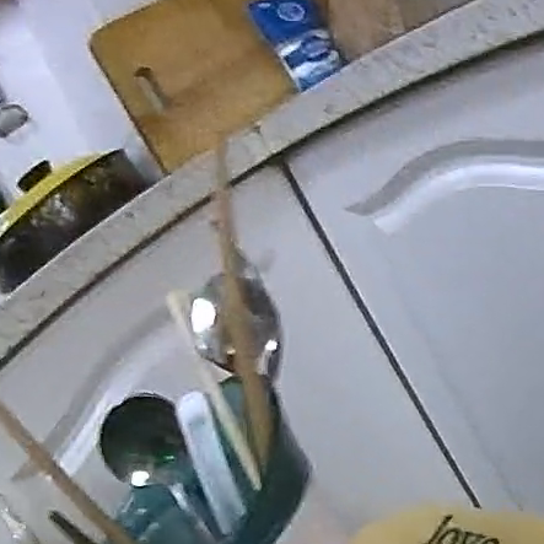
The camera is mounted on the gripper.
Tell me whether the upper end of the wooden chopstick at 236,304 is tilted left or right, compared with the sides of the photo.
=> left
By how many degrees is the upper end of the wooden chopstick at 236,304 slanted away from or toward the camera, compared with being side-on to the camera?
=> 0 degrees
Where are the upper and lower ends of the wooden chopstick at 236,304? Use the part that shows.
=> 215,142 and 268,467
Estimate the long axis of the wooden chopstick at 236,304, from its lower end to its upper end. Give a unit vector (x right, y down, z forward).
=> x=-0.19, y=-0.98, z=0.03
